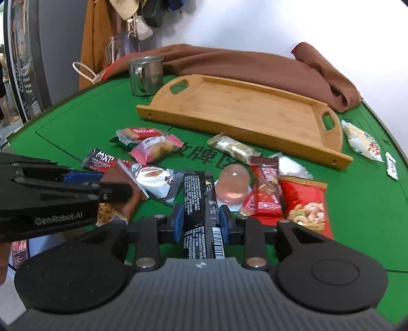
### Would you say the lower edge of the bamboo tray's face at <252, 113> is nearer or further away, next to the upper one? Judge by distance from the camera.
Nearer

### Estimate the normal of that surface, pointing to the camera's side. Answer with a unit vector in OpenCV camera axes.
x=0.03, y=-0.75, z=-0.66

